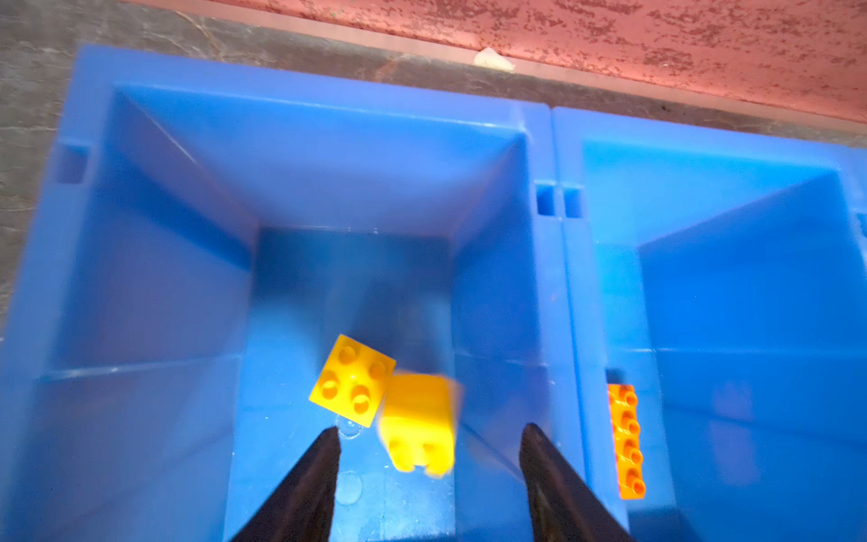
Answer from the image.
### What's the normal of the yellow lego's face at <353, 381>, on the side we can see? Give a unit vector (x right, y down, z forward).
[0.18, -0.20, -0.96]

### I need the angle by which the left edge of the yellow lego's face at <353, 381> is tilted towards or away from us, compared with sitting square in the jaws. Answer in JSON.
{"direction": "towards", "degrees": 9}

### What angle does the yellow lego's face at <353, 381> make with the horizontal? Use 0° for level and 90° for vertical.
0°

